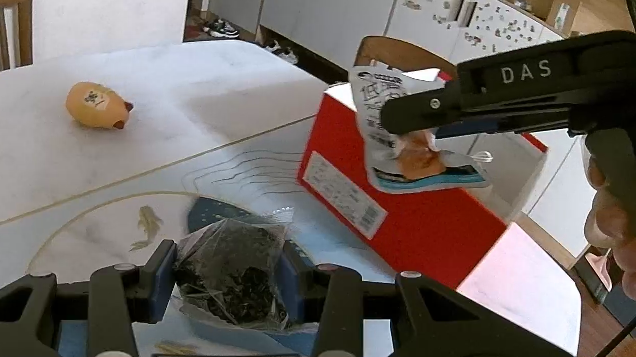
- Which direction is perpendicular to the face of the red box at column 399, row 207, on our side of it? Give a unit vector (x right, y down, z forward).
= (-0.63, 0.28, -0.72)
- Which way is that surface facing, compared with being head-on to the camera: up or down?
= Down
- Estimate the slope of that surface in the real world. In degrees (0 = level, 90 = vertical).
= 90°
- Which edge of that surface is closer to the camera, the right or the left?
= Right
